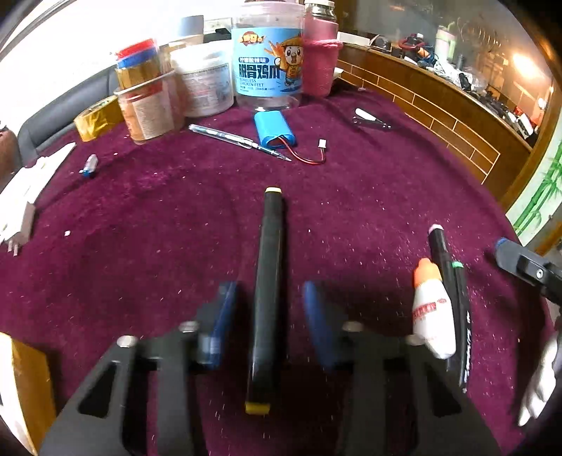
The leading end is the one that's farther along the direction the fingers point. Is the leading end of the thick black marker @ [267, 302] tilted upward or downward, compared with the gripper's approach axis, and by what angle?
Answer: 37 degrees up
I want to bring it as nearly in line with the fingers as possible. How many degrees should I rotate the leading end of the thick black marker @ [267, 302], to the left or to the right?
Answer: Turn it 5 degrees left
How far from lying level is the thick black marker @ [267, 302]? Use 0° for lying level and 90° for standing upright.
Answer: 3 degrees
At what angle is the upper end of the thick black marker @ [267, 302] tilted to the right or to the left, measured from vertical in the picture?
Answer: 4 degrees right
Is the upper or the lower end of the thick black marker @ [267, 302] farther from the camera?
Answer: Upper
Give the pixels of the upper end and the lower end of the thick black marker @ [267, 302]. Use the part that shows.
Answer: [275, 187] and [258, 414]
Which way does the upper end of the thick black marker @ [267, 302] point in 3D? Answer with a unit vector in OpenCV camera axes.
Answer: [0.03, -0.78, 0.63]
